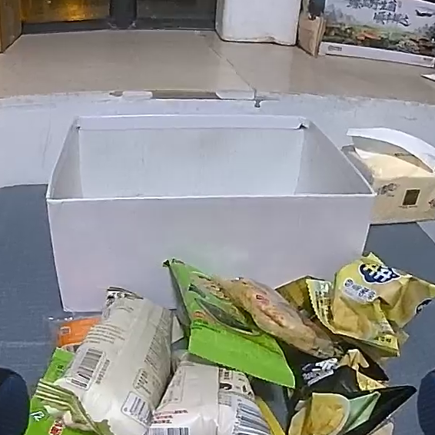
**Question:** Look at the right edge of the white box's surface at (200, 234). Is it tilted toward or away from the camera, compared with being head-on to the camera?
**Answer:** away from the camera

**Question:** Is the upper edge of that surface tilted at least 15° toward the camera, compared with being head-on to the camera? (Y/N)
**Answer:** Y

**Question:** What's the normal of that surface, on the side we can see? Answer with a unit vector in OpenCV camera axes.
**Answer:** x=0.15, y=0.54, z=-0.82

